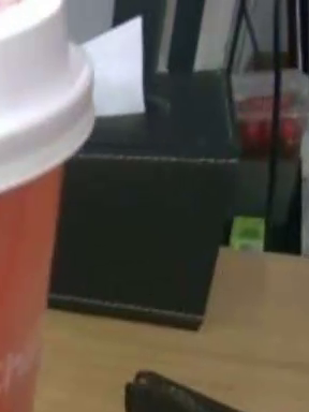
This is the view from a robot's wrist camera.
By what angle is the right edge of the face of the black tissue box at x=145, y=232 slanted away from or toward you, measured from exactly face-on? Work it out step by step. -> Normal (right, down, forward): (0.05, 0.39, -0.92)
Result: away from me by 2°
